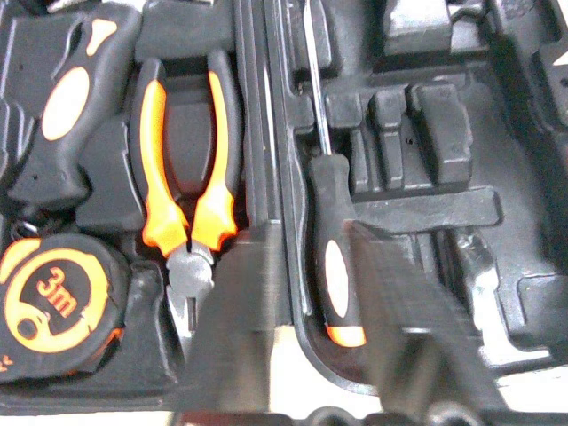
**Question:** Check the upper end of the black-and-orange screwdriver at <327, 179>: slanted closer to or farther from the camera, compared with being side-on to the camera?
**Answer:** farther from the camera

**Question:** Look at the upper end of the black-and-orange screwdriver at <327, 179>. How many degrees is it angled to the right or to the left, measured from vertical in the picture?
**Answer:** to the left by 6°

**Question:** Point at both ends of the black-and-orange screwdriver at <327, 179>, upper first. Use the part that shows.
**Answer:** <307, 0> and <344, 347>

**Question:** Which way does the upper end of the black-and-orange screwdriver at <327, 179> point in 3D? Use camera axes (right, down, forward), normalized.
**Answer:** x=-0.06, y=-0.95, z=0.30

